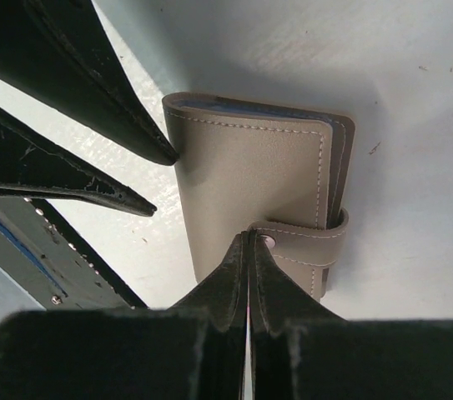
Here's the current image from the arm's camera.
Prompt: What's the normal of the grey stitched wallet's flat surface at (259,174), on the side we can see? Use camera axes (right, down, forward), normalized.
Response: x=-0.45, y=0.55, z=-0.70

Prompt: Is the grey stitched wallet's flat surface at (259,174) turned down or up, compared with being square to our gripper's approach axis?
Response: up

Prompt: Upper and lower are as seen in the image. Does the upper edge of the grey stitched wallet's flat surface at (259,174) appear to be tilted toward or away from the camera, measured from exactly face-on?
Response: toward

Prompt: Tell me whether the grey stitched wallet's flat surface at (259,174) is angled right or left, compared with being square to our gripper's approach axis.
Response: left

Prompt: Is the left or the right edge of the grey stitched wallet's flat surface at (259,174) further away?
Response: left

